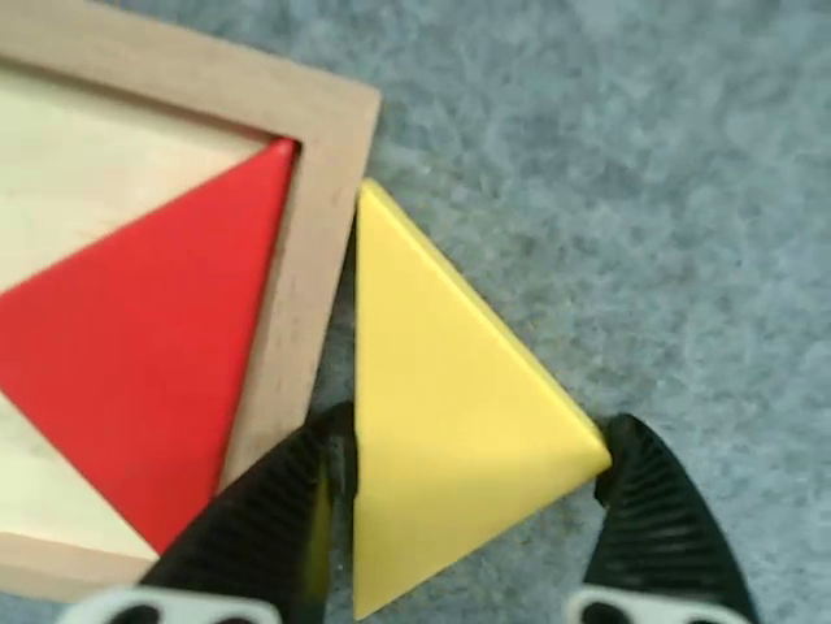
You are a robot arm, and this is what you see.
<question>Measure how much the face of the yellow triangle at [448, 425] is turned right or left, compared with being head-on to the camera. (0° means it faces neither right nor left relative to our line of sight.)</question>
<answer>5 deg left</answer>
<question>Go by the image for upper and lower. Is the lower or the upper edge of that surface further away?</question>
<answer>the lower edge</answer>
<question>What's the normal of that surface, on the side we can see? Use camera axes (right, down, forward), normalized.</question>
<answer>[-0.12, 0.38, -0.92]</answer>
